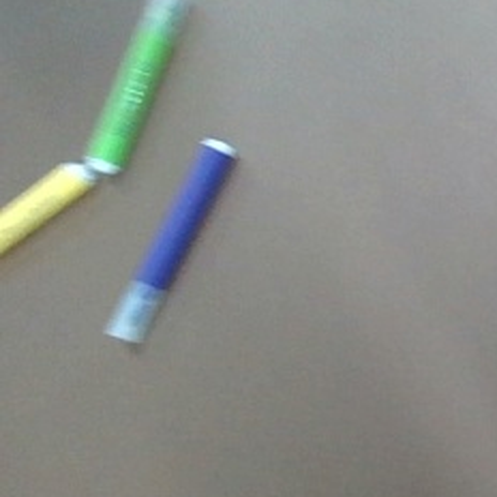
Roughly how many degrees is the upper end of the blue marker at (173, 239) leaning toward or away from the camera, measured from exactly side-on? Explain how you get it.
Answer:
Ends: upper (225, 143); lower (120, 338)
Axis, lower to upper (right, down, forward): x=0.44, y=-0.90, z=0.04
Result: Away from the camera by 1 degree.
